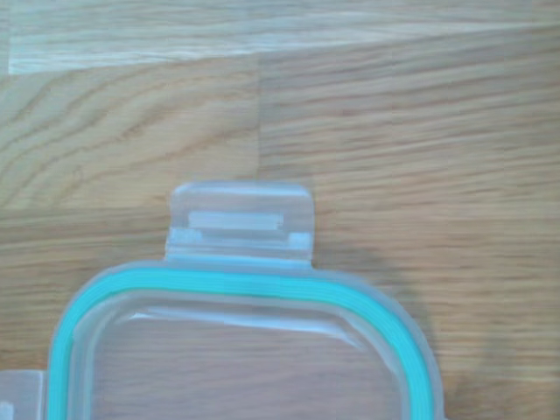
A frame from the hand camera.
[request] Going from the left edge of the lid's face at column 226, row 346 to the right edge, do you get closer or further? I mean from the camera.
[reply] closer
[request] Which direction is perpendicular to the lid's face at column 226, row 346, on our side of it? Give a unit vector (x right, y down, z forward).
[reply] (-0.25, -0.07, -0.96)
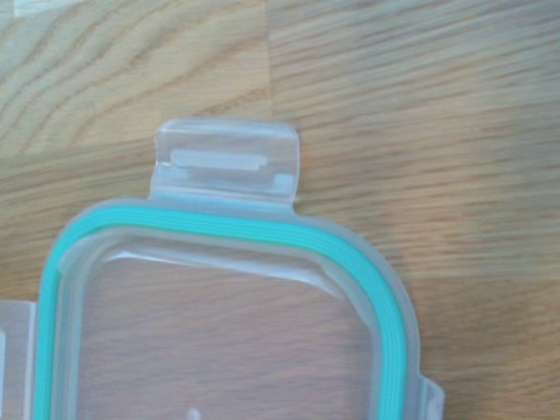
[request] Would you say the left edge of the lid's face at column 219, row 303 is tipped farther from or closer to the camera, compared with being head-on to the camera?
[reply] farther
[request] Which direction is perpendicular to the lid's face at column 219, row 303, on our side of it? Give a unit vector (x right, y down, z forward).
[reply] (-0.35, 0.02, -0.93)
